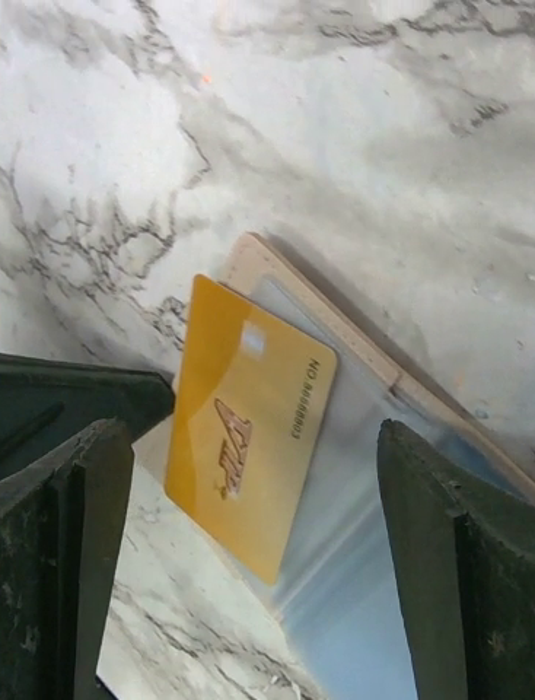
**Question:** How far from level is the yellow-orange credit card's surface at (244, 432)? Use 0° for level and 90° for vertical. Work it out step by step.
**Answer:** Normal (right, down, forward): [-0.62, 0.20, -0.76]
Up: [-0.63, 0.22, -0.75]
Result: 2°

